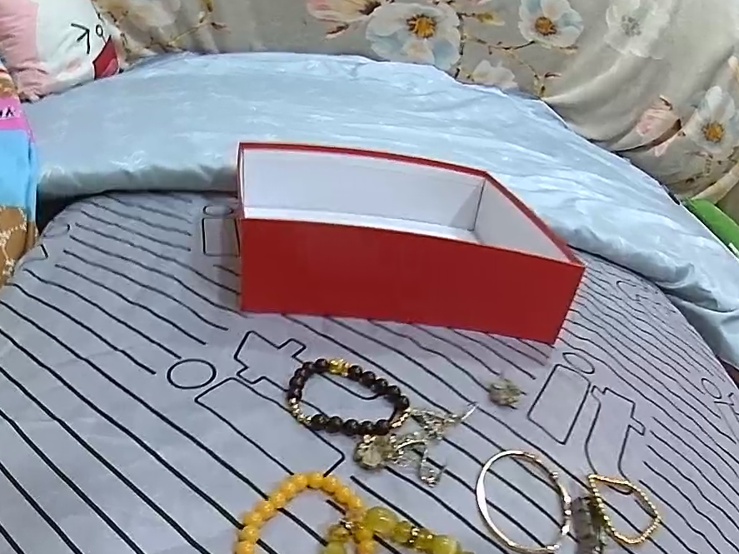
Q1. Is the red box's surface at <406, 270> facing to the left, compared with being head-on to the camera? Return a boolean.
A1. false

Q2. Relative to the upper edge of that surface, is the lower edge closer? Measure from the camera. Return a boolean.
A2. false

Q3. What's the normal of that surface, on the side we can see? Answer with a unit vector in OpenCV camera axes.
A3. x=0.19, y=0.49, z=-0.85

